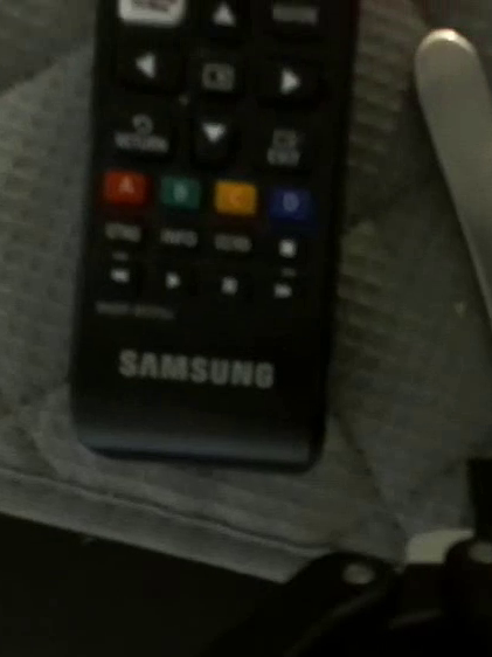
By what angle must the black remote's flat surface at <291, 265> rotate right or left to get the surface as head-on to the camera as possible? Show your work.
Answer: Normal (right, down, forward): x=-0.15, y=-0.05, z=-0.99
Result: Turn it right by 5°
